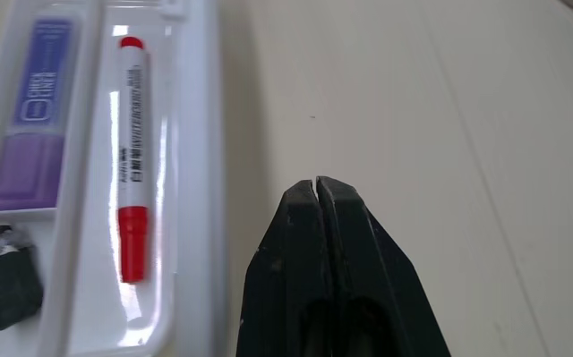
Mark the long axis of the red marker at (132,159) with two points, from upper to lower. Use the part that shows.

(132,37) and (133,282)

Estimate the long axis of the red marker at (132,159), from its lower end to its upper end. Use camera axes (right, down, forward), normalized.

x=-0.15, y=-0.95, z=0.28

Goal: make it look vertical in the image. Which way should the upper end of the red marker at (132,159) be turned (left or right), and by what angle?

0 degrees.

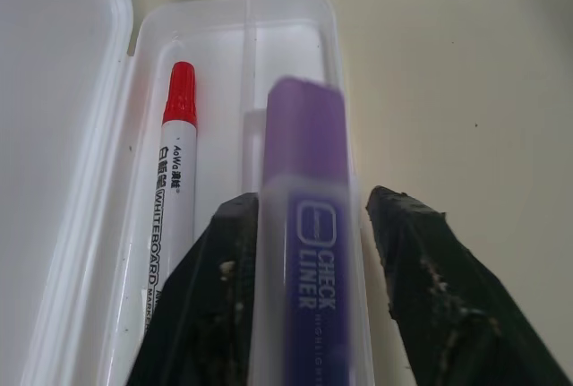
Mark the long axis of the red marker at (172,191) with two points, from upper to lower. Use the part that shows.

(187,62) and (156,327)

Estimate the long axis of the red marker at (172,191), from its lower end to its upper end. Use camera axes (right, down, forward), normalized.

x=-0.03, y=-0.93, z=0.37

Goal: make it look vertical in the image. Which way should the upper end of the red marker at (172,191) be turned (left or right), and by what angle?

Turn it left by 7 degrees.

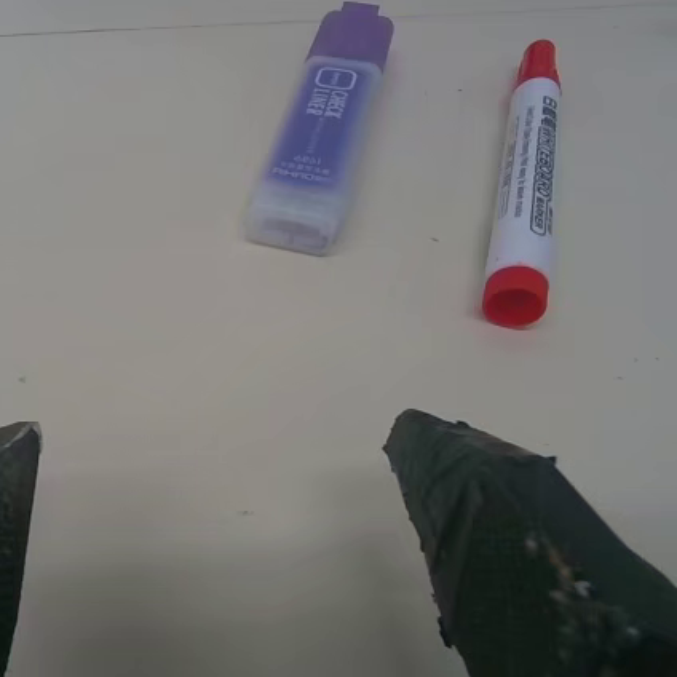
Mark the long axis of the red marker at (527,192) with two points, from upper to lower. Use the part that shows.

(541,40) and (516,328)

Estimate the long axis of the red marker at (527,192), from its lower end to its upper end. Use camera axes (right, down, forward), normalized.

x=0.20, y=-0.74, z=0.65

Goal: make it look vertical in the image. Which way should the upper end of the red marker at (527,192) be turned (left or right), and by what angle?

Turn it left by 5 degrees.

